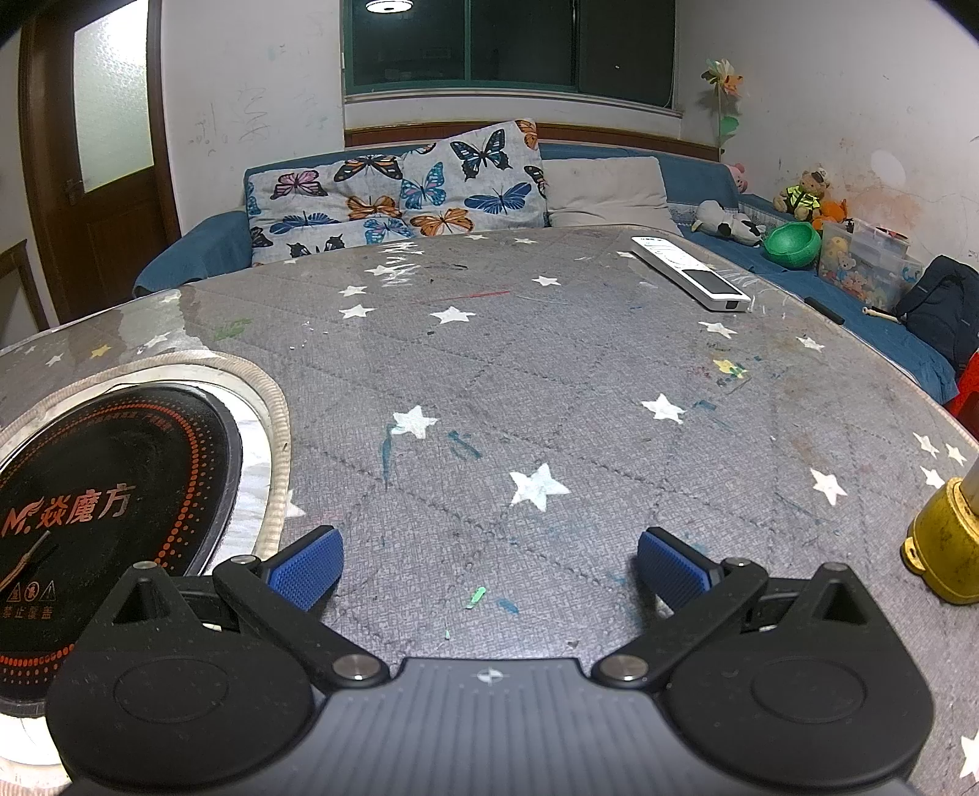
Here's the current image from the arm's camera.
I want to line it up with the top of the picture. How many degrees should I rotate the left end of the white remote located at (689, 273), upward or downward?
turn it 35° down
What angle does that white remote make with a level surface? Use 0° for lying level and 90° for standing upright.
1°
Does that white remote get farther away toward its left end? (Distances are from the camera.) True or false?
true
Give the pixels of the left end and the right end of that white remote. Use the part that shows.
(633, 236) and (744, 313)
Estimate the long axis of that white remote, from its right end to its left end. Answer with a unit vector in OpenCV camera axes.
(-0.23, -0.58, 0.78)
